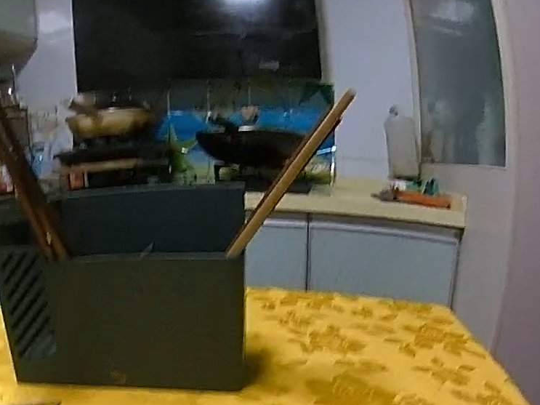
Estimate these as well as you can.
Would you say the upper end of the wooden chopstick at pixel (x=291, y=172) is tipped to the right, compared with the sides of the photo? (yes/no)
yes
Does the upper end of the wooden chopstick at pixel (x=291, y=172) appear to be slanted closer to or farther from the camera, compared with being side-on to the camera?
closer
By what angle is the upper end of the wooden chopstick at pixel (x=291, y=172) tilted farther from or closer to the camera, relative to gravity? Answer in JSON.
{"direction": "closer", "degrees": 9}
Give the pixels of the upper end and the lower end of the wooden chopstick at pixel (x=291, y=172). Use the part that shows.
(x=352, y=90) and (x=229, y=256)
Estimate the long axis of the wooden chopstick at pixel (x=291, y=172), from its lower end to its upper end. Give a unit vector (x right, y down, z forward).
[0.57, -0.79, -0.22]
